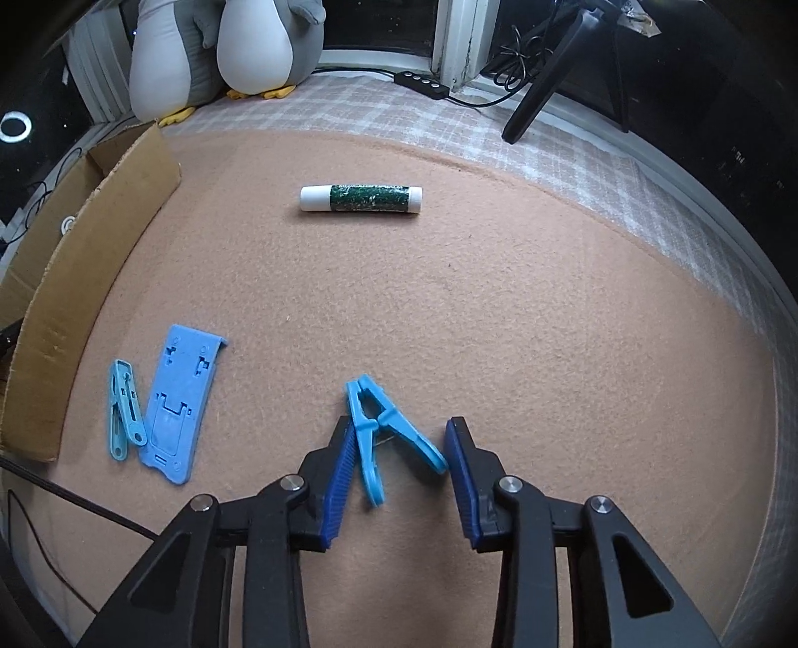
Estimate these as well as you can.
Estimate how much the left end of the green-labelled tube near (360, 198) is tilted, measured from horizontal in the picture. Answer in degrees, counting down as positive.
-1

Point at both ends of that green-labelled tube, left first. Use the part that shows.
(299, 200) and (422, 201)

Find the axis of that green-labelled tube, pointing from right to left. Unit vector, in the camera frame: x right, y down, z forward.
x=-1.00, y=-0.05, z=-0.01

